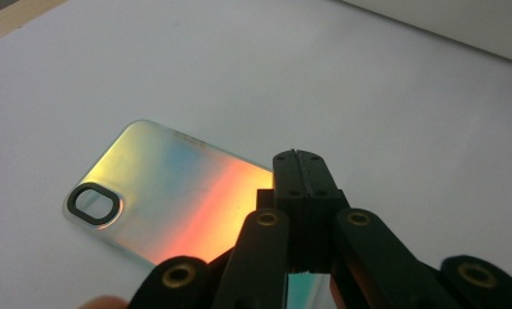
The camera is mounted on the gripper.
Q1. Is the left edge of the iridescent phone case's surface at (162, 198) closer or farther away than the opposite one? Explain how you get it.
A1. Normal (right, down, forward): x=-0.08, y=-0.52, z=-0.85
Result: Farther away.

